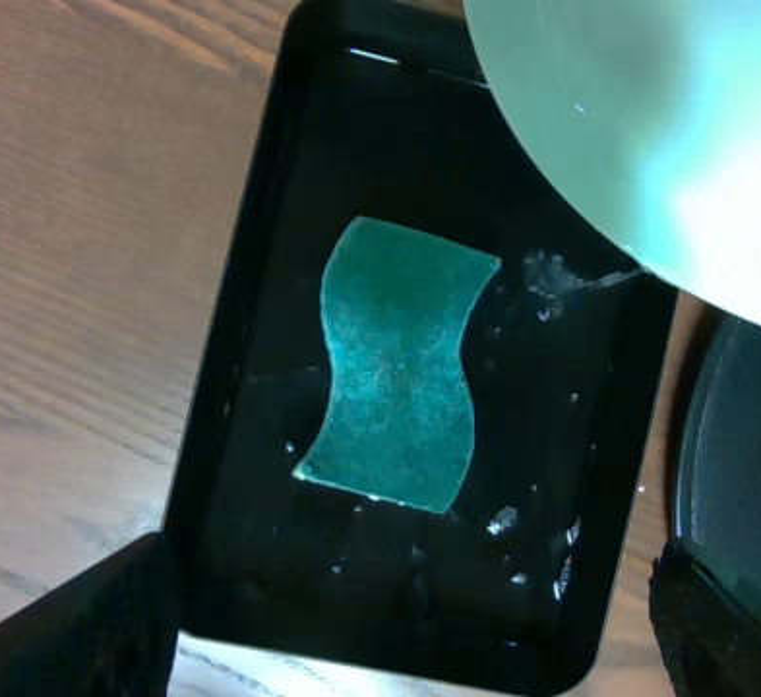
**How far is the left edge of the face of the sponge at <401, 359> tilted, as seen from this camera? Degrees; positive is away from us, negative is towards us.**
-4

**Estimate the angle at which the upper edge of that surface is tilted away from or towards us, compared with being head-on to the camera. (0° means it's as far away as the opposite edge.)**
2° away

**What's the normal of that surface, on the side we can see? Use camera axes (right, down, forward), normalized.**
x=0.04, y=-0.06, z=-1.00

